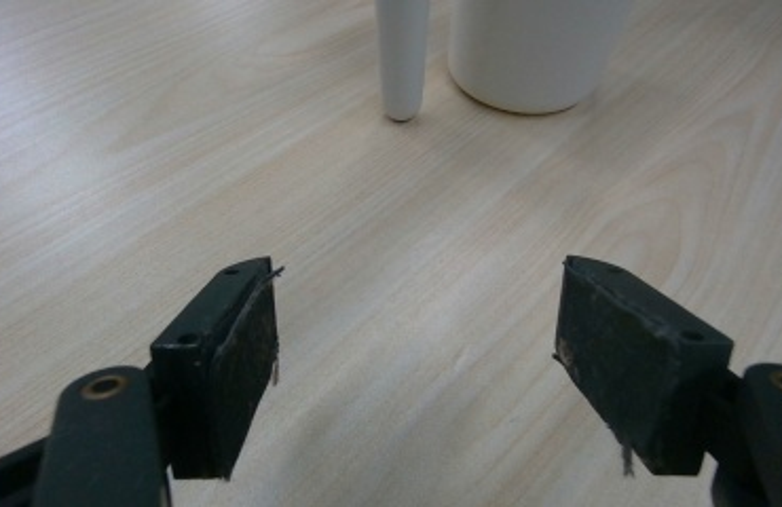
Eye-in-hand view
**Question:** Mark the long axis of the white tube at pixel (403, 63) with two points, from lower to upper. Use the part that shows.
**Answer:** (405, 121) and (401, 0)

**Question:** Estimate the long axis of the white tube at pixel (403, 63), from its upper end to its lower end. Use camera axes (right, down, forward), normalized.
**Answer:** (0.05, 0.54, 0.84)

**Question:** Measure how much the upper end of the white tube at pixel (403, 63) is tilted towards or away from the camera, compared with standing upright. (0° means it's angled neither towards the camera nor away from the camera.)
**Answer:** Towards the camera by 4°.

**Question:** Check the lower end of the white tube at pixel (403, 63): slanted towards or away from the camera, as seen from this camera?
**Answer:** Away from the camera.

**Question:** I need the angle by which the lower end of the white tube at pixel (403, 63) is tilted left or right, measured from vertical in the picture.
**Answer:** Right by 2°.

